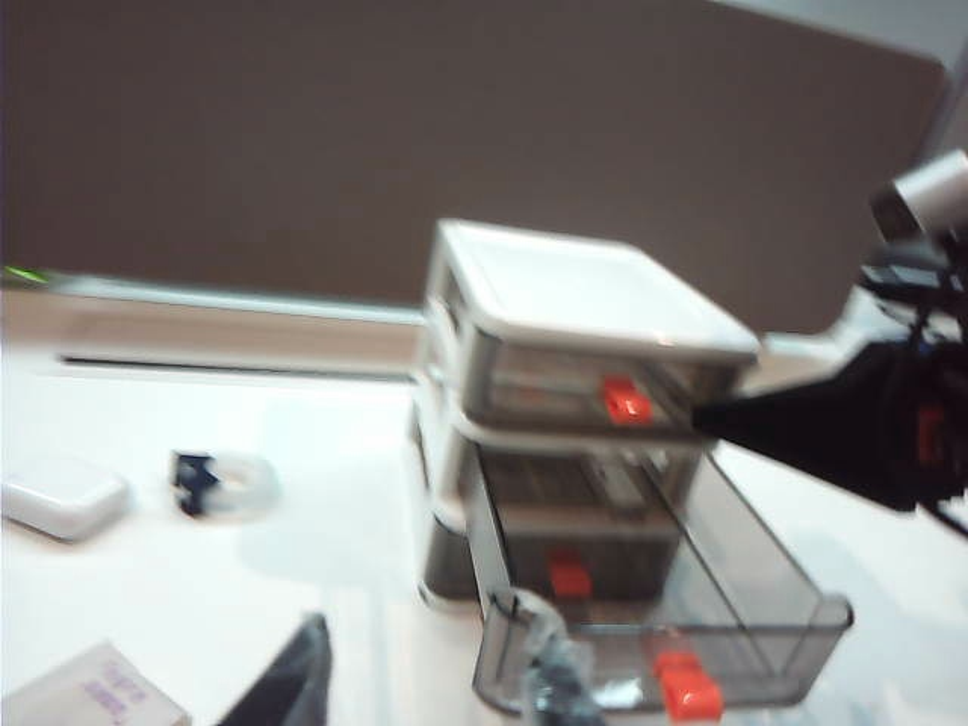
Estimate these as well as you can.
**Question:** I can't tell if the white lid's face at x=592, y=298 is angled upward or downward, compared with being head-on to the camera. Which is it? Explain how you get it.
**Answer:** Normal (right, down, forward): [0.18, -0.91, -0.38]
Result: up

